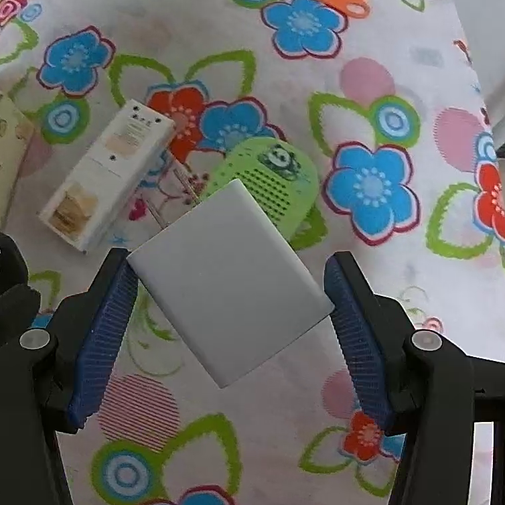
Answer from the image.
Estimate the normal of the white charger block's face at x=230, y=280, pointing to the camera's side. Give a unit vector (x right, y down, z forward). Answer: [-0.03, -0.03, -1.00]
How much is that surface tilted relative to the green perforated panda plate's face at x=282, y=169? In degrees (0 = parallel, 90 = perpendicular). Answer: 10 degrees
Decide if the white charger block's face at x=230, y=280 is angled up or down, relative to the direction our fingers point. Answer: up
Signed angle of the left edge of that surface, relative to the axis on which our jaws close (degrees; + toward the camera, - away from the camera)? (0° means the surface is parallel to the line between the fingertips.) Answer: -5
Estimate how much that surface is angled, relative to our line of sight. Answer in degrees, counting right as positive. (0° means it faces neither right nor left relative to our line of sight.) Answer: -5
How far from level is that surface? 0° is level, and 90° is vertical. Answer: 11 degrees
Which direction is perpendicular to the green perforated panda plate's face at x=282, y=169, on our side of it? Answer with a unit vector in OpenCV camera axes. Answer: [0.03, -0.20, -0.98]
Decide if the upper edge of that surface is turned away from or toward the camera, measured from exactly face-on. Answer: away from the camera
